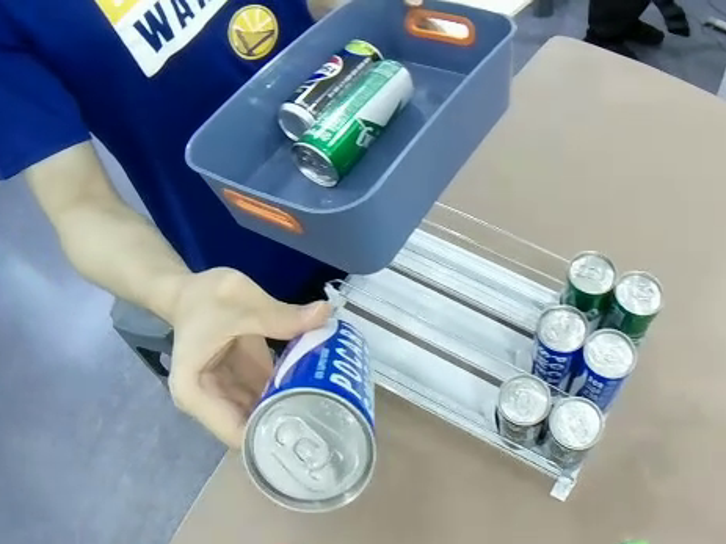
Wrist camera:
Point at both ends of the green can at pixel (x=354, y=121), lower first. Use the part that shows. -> (x=305, y=175) and (x=406, y=68)
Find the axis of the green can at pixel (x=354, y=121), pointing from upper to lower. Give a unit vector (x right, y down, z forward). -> (-0.55, 0.76, -0.35)
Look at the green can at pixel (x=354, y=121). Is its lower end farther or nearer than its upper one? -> nearer
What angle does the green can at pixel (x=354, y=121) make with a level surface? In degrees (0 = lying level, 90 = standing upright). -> 1 degree
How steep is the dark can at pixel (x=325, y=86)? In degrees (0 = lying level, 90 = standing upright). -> 3 degrees
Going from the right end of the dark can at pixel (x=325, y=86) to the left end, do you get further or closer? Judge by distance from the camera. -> closer
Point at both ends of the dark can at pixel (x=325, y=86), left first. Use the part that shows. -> (x=281, y=130) and (x=371, y=43)
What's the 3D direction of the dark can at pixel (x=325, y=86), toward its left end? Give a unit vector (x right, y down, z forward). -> (-0.53, 0.75, -0.39)
